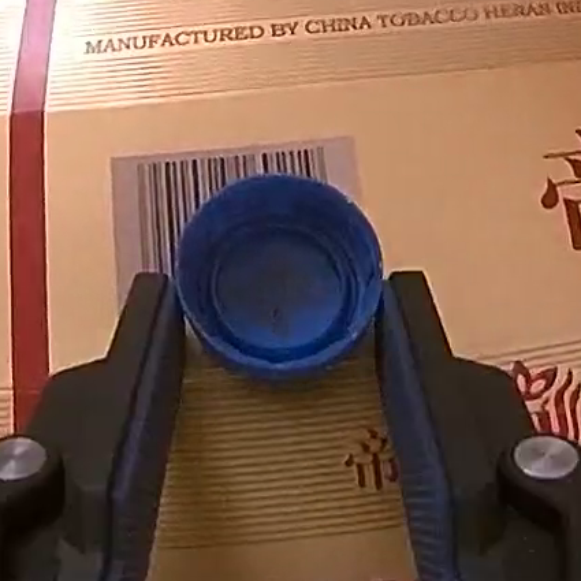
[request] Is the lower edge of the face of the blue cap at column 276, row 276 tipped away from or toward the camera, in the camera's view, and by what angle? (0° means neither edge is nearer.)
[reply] away by 5°
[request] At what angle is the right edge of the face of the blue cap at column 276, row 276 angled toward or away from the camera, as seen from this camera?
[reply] toward by 1°
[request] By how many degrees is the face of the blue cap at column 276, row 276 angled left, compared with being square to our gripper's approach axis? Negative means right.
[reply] 2
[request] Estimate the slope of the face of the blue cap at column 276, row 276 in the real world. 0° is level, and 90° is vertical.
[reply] 26°
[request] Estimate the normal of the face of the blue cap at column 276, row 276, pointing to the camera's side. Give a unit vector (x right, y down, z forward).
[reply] [-0.01, 0.10, -1.00]
